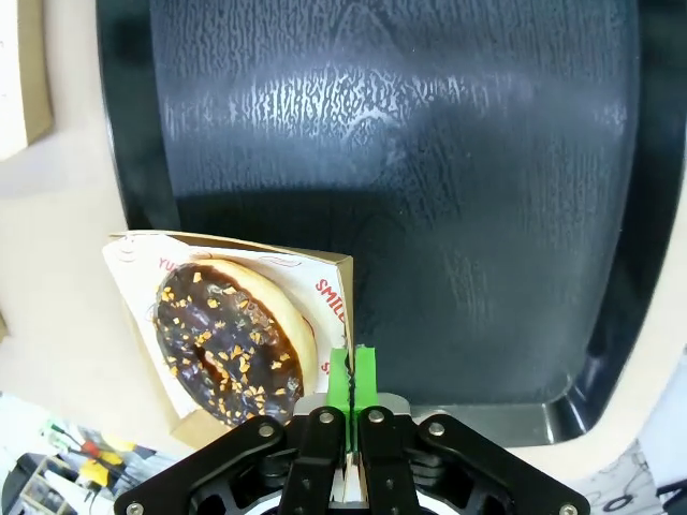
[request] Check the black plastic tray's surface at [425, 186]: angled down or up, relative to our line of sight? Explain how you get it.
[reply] Normal (right, down, forward): (-0.14, 0.44, -0.89)
Result: down
